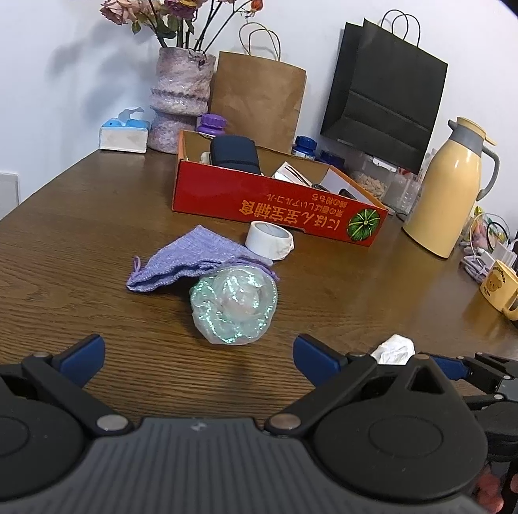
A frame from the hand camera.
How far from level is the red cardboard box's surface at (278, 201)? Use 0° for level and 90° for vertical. 87°
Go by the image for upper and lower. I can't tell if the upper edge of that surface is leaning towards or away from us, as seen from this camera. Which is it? towards
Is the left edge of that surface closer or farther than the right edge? closer
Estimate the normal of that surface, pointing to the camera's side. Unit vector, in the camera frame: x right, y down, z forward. x=0.19, y=0.61, z=-0.77
